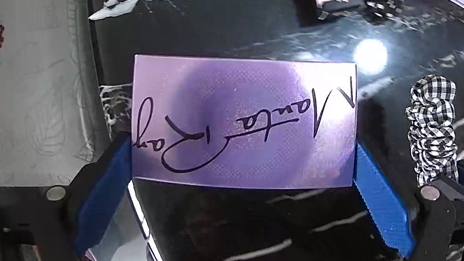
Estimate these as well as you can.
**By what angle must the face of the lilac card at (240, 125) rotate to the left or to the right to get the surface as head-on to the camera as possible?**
Turn it 1° right.

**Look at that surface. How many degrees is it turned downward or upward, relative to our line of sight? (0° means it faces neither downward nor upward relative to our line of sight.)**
4° down.

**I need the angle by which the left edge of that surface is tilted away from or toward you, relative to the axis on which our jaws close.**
2° away.

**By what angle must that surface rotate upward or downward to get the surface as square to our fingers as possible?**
Turn it 26° down.

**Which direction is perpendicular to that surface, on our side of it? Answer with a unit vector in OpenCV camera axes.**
[-0.05, 0.09, -1.00]

